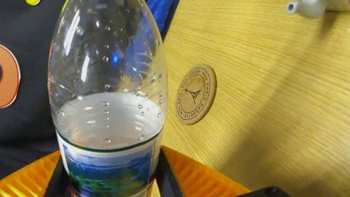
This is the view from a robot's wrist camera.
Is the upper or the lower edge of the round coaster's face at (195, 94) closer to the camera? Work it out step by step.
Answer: Normal (right, down, forward): [-0.84, -0.22, -0.49]
Result: the lower edge
